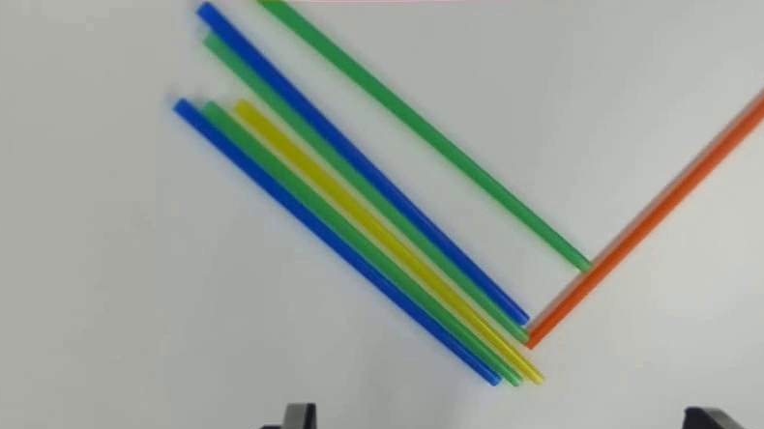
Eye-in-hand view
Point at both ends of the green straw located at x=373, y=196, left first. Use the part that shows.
x=207, y=37 and x=525, y=340
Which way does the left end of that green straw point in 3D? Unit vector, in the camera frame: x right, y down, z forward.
(-0.70, -0.65, -0.29)
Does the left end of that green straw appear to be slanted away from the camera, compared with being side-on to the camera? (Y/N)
N
